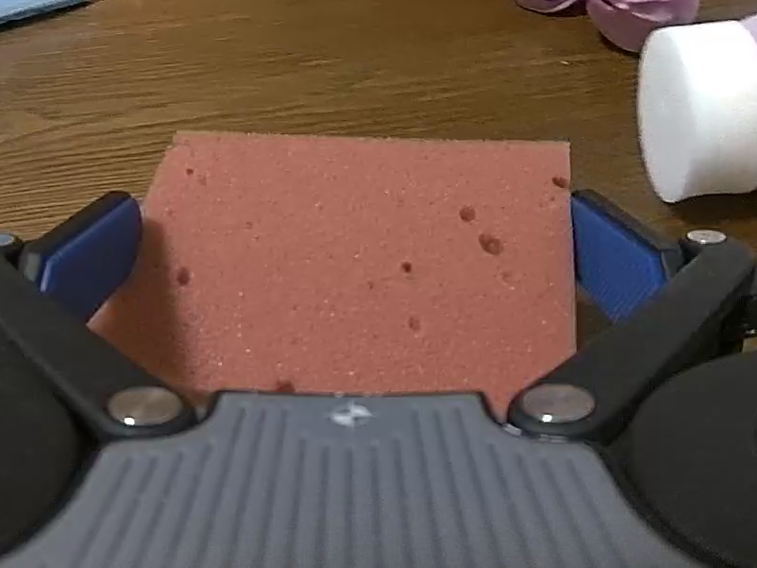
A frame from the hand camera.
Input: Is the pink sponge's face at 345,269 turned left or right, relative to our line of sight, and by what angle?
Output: Left by 8°.
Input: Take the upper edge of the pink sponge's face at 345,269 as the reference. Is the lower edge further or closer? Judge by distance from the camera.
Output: Closer.
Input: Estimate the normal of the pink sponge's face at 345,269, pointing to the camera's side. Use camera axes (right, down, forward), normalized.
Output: (-0.08, -0.48, -0.87)
